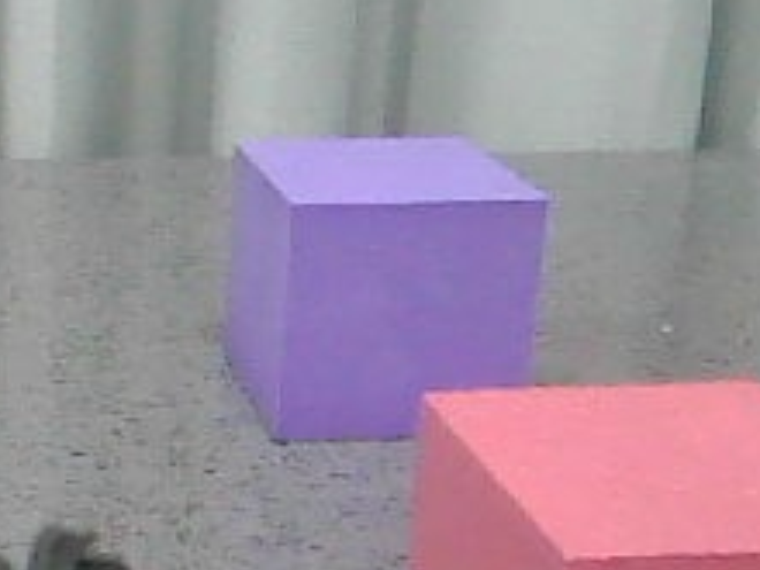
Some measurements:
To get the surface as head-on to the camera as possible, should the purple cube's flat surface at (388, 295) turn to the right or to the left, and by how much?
turn it 17° left
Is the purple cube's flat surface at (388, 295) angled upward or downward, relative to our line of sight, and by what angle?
21° down
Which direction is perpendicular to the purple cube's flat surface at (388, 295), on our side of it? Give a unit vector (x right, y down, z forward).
[0.27, 0.34, -0.90]
